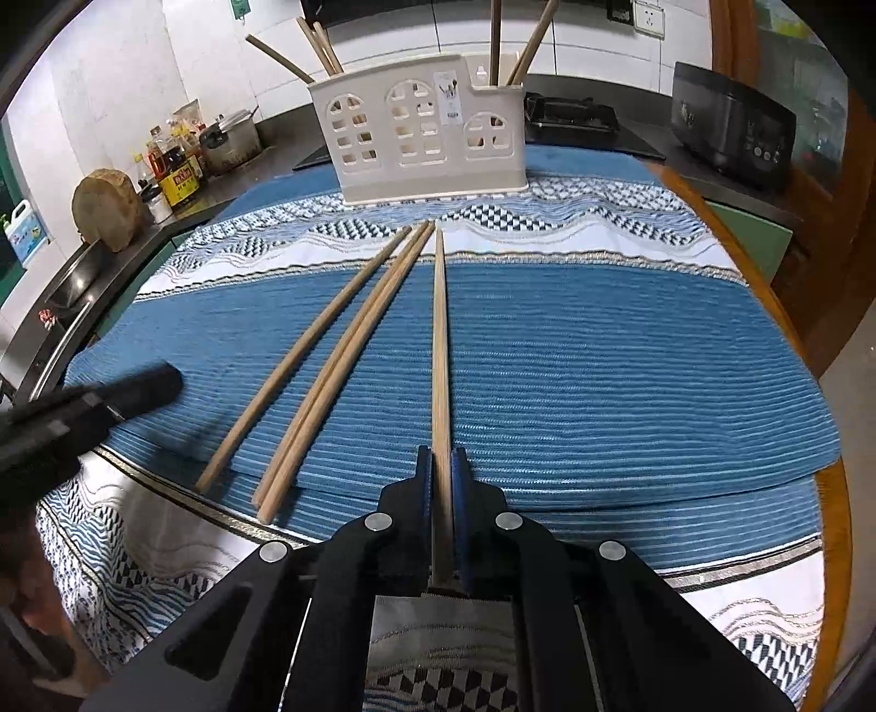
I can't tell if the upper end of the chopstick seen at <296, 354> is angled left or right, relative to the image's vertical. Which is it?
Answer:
right
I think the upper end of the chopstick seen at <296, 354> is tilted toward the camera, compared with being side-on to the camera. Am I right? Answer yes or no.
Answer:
no
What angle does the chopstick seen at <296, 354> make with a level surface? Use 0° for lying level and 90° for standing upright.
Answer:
1°
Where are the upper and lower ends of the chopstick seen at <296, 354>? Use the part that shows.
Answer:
<409, 228> and <200, 492>
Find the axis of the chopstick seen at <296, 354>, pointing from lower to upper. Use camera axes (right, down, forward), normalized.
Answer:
x=0.43, y=-0.73, z=0.53
